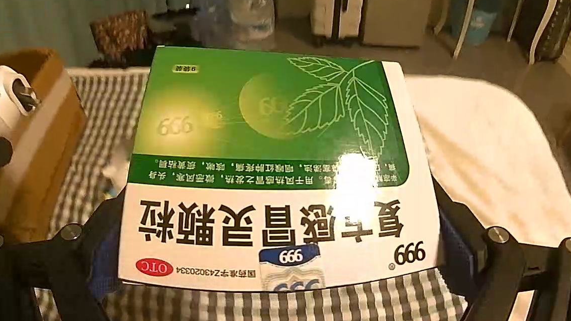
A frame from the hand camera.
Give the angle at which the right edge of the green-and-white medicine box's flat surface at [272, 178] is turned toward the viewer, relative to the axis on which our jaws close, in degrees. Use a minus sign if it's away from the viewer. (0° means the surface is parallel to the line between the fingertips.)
-7
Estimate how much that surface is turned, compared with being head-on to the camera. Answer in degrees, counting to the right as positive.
5
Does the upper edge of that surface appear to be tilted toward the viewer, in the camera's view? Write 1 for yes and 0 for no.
0
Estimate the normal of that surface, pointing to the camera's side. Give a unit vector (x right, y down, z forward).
(0.12, -0.36, -0.93)
